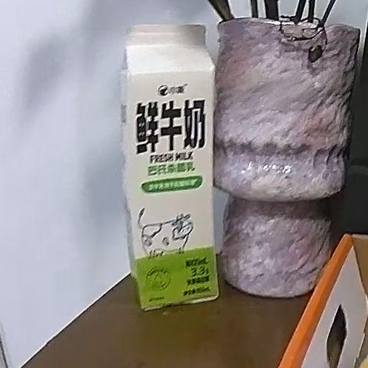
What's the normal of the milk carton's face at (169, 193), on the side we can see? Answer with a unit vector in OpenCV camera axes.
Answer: [0.19, 0.22, -0.96]
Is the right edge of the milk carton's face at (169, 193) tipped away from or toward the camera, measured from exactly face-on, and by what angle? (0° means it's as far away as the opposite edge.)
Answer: away by 10 deg
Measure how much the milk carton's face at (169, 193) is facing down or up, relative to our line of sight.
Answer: down by 14 deg
